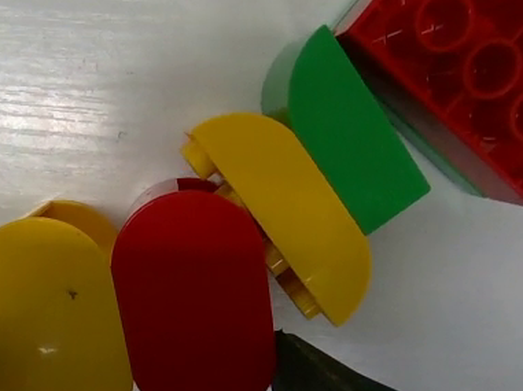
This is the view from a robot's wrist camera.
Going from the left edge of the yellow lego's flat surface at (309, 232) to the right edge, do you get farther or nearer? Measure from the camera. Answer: farther
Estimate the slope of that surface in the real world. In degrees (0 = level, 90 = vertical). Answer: 7°
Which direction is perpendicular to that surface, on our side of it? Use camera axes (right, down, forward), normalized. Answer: (0.29, 0.06, -0.95)
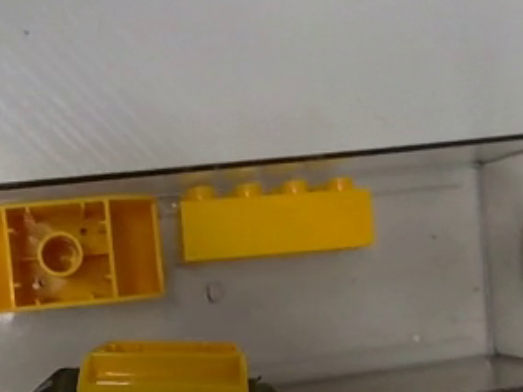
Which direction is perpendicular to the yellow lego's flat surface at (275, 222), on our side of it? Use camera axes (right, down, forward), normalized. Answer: (0.25, -0.11, -0.96)
